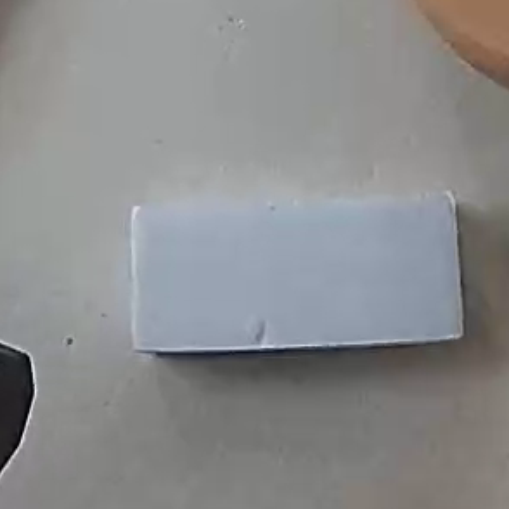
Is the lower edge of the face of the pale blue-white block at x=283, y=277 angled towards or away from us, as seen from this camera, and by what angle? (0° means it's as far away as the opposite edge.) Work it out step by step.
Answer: Normal (right, down, forward): (-0.18, -0.13, -0.98)
Result: 6 degrees towards
